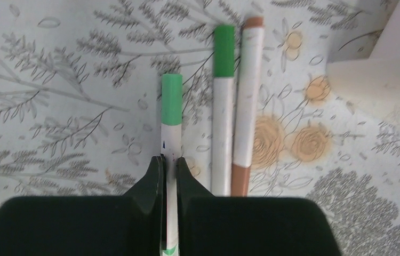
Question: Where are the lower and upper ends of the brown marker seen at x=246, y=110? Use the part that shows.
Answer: x=238, y=197 and x=254, y=17

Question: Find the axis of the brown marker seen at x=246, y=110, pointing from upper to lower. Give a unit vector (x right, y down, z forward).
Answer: [-0.05, 0.98, 0.20]

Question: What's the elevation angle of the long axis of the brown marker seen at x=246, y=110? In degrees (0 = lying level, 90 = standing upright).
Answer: 0 degrees

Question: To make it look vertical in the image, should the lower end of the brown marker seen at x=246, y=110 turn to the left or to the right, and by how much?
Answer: turn it 5 degrees right

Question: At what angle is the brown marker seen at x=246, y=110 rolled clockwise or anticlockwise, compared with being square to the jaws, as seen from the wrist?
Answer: 2 degrees clockwise

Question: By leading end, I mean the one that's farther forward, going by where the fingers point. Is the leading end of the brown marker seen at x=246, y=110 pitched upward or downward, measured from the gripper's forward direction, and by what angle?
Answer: 52 degrees up

